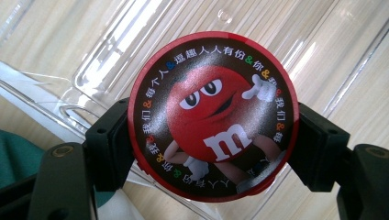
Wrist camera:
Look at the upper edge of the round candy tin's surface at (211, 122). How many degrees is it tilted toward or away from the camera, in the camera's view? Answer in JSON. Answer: {"direction": "toward", "degrees": 7}
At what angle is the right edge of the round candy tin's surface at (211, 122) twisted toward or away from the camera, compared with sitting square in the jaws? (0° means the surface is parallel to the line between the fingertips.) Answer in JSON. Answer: {"direction": "none", "degrees": 0}
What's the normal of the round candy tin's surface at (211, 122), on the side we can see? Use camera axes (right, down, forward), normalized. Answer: (-0.01, 0.07, -1.00)
